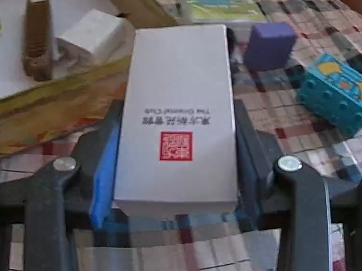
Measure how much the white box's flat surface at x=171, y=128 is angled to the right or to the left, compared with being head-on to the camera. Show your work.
Normal (right, down, forward): x=-0.03, y=-0.34, z=-0.94
Result: to the left by 4°
